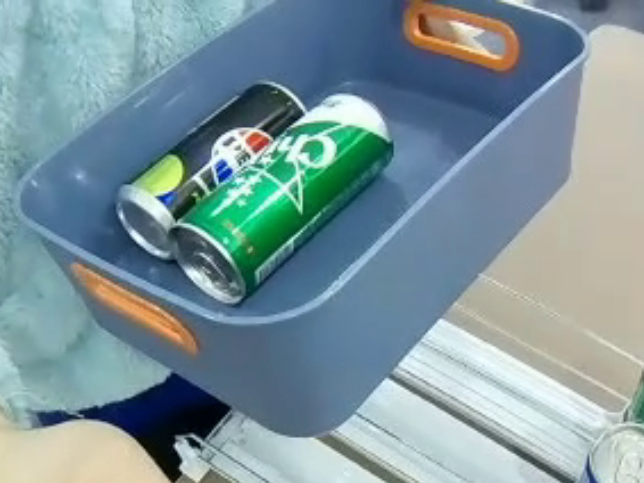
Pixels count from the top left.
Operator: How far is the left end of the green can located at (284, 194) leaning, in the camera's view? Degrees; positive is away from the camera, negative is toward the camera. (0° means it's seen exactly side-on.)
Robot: -29
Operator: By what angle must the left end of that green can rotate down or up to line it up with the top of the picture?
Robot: Turn it up by 40 degrees
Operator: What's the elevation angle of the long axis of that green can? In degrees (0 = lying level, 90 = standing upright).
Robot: 2 degrees
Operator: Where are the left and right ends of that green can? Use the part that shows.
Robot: (189, 276) and (382, 116)
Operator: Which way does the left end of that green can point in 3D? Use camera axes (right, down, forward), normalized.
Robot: x=-0.65, y=0.59, z=-0.47
